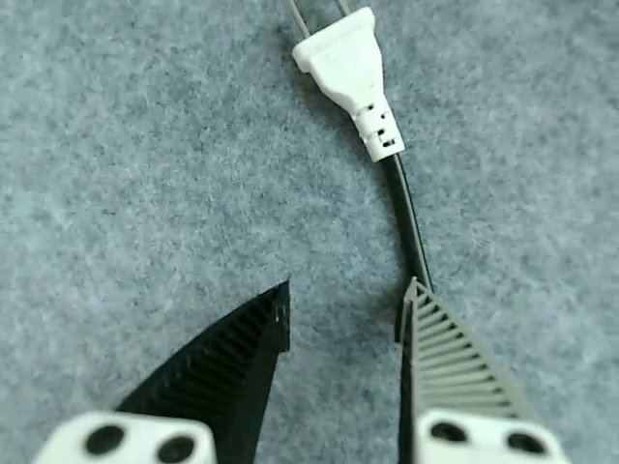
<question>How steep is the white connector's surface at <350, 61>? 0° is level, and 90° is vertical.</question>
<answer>4 degrees</answer>
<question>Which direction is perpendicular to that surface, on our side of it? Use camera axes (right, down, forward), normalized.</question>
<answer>x=-0.13, y=0.05, z=-0.99</answer>
